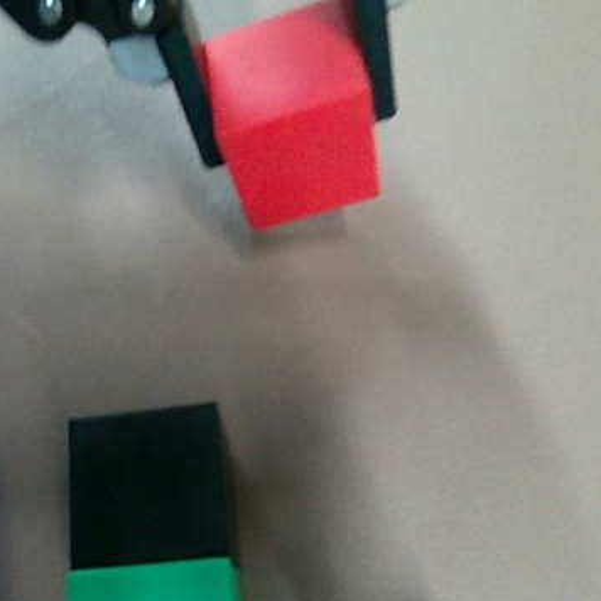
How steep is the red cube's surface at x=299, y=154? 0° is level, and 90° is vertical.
85 degrees
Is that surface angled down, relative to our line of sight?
Yes
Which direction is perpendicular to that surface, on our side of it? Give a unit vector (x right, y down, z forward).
(0.16, 0.81, -0.56)
